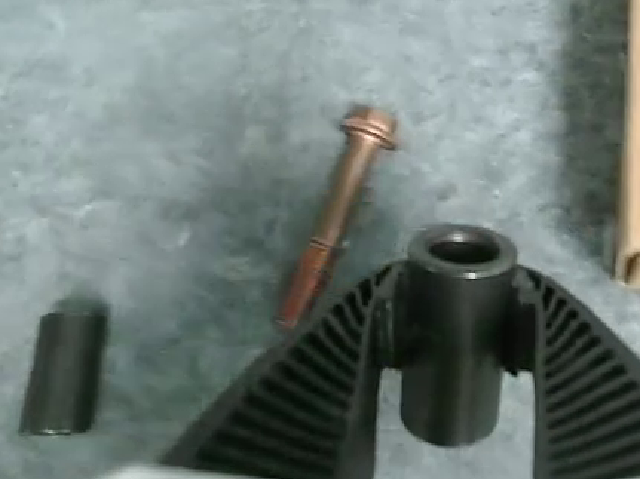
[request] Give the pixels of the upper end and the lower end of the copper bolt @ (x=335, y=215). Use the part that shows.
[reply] (x=376, y=108) and (x=290, y=329)
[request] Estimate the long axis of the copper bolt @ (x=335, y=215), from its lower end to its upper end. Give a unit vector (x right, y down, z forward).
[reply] (0.34, -0.94, 0.07)
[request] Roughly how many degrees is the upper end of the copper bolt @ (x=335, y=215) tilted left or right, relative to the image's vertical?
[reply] Right by 21 deg
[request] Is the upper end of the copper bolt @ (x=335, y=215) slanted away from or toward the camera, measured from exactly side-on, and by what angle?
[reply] Away by 7 deg
